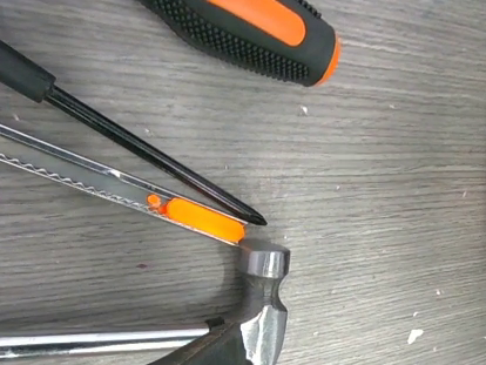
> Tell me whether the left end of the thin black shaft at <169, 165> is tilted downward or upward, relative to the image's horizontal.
upward
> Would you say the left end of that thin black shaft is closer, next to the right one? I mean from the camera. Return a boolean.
true
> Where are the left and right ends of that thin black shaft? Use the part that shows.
<49, 91> and <266, 224>
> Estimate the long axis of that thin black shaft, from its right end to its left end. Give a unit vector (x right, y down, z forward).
(-0.78, -0.51, -0.37)
